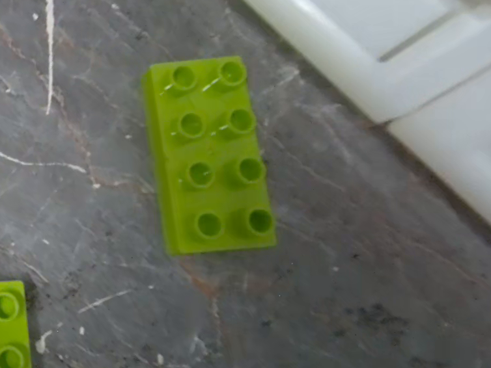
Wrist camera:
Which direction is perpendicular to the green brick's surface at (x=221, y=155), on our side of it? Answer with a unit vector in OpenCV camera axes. (0.51, -0.20, -0.83)
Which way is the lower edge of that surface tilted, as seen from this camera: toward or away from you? Toward.
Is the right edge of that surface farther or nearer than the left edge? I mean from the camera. Farther.
